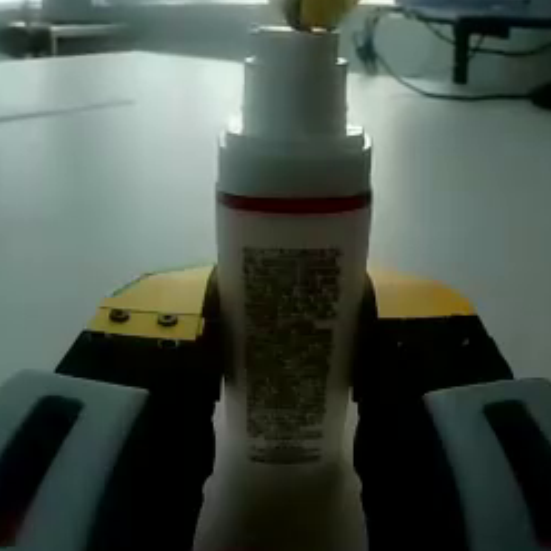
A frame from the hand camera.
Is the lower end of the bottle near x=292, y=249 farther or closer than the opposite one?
farther
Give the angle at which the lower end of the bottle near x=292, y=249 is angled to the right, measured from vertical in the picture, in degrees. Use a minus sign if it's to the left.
-2
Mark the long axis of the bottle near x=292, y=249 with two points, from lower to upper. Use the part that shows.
x=283, y=466 and x=298, y=28
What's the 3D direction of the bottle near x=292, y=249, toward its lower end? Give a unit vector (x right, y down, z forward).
(-0.02, 0.89, 0.46)
